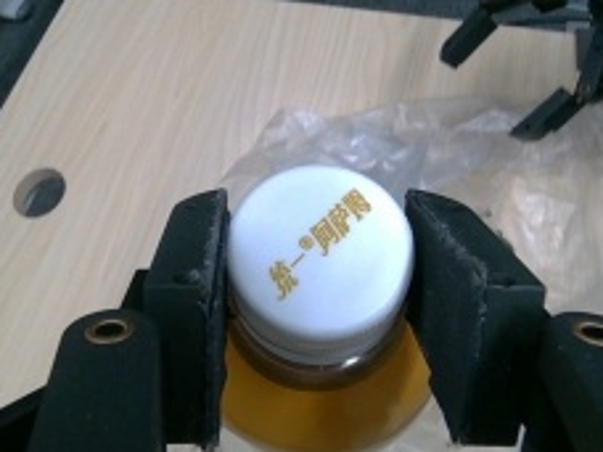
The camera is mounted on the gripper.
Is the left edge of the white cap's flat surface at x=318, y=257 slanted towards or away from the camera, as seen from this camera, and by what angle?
Towards by 3°
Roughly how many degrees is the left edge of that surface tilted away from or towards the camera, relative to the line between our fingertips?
Away by 2°
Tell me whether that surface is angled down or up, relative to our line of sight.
Up
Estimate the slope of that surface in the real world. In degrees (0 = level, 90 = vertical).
8°
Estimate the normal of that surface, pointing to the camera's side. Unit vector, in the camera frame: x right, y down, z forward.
x=0.01, y=-0.34, z=-0.94
